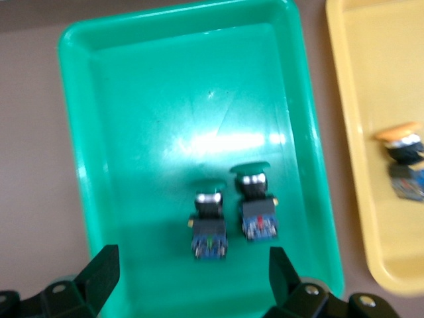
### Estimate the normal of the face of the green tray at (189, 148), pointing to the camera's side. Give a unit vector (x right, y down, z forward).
(-0.01, -0.01, -1.00)

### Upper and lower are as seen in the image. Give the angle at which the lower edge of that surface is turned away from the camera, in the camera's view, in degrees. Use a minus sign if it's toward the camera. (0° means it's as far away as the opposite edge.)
-3

